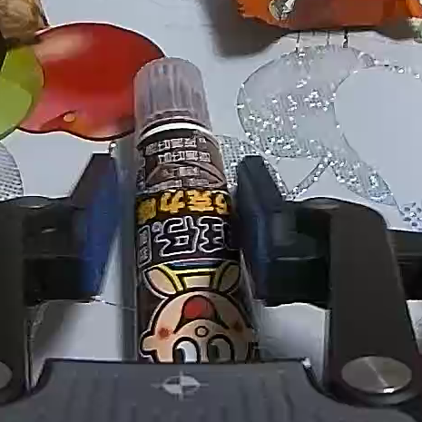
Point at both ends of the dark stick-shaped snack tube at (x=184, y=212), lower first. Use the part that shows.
(x=202, y=368) and (x=167, y=56)
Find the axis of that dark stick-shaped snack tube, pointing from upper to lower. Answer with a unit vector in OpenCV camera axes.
x=0.11, y=0.74, z=-0.67
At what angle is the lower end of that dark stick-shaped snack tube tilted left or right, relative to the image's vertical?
right by 6 degrees
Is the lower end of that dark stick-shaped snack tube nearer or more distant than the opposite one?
nearer
